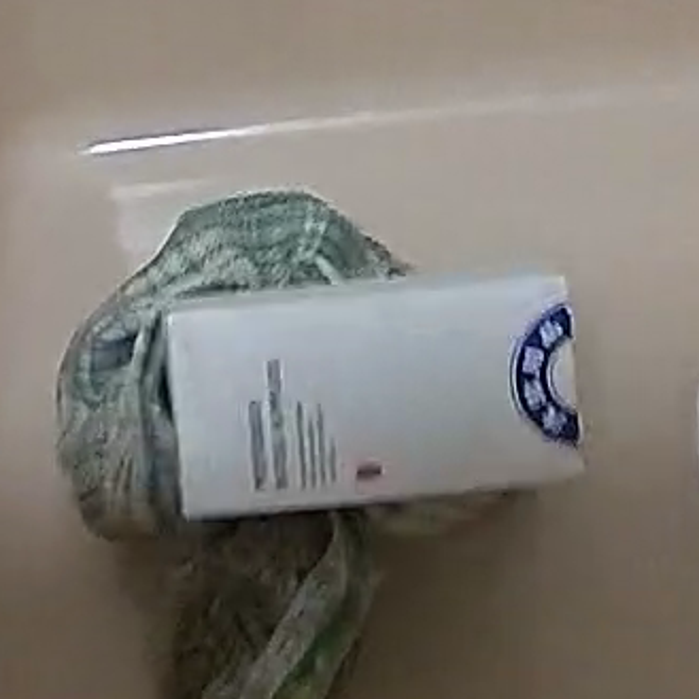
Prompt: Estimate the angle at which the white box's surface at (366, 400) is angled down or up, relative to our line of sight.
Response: 6° down

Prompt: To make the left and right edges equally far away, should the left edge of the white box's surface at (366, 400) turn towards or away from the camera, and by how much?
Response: turn it 6° away from the camera

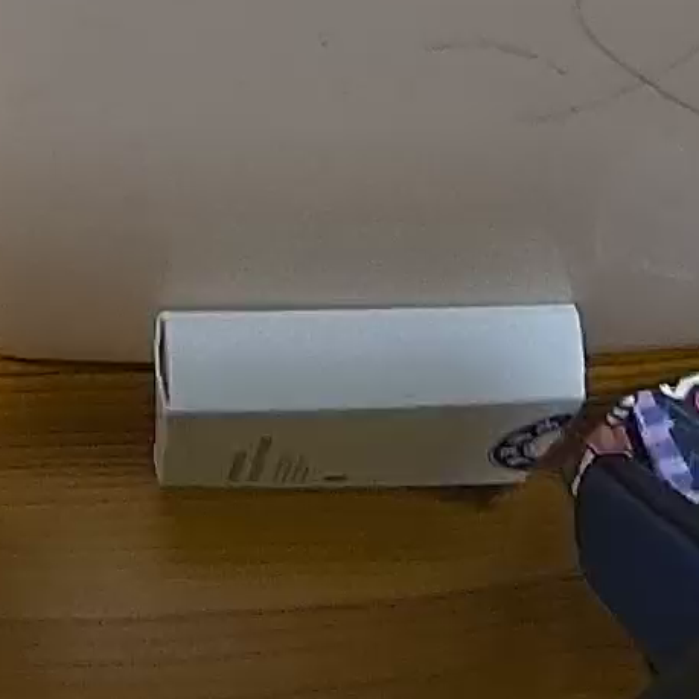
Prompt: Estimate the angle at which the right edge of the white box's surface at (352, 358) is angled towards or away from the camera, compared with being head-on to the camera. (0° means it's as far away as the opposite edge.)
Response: 10° away

